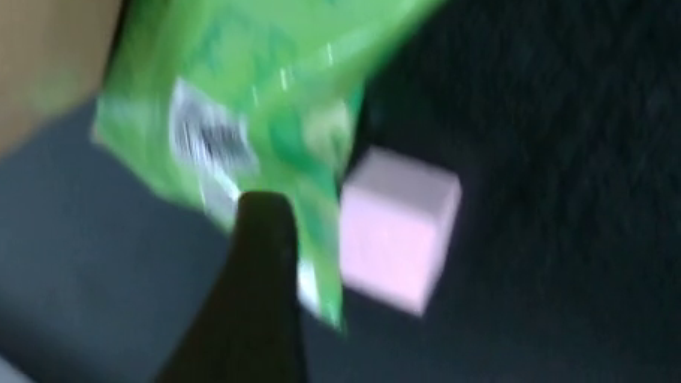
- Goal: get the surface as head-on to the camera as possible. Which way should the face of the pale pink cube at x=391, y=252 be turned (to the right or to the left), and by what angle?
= Turn it 24 degrees right
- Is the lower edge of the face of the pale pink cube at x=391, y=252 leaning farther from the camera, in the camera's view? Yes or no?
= Yes
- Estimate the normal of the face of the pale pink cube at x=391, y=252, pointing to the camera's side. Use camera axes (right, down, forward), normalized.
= (-0.42, 0.34, -0.84)
